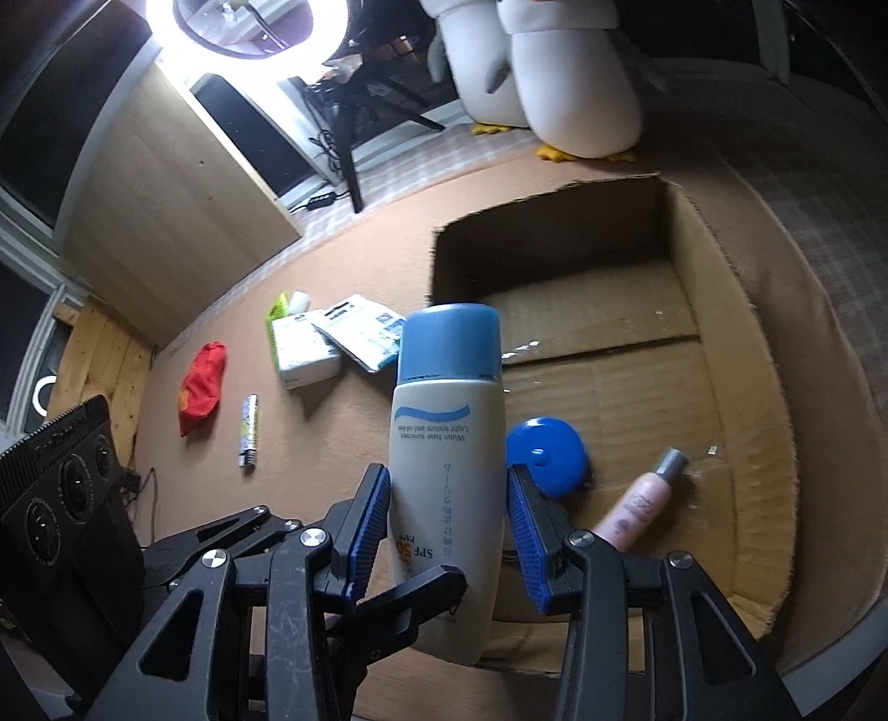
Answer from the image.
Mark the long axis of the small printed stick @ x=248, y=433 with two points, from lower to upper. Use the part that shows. x=247, y=471 and x=251, y=394
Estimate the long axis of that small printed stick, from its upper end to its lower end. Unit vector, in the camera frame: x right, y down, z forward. [0.17, 0.85, -0.51]
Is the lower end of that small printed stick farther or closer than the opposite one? Closer
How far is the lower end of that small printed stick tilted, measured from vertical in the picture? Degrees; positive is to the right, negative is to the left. -3
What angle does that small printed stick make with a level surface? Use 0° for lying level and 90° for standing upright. 1°
